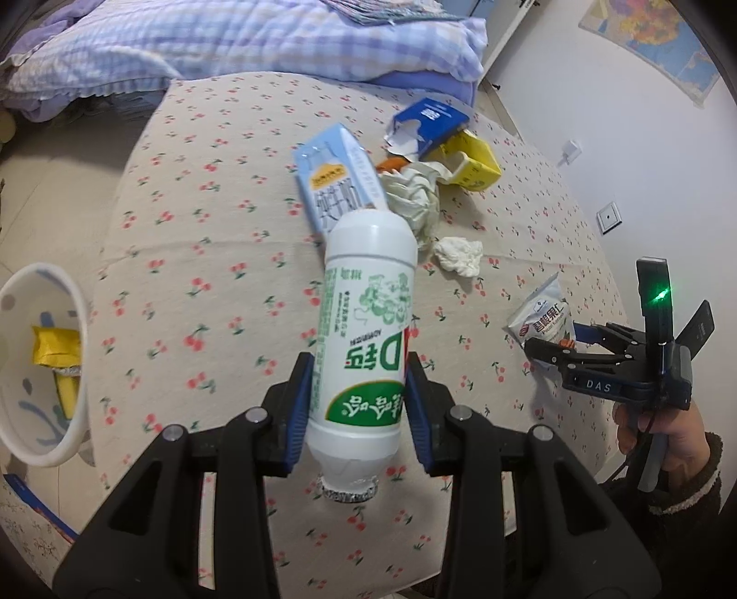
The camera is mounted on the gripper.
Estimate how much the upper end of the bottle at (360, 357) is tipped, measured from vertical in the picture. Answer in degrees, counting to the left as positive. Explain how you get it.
Ends: upper (373, 209); lower (346, 502)
Result: -5
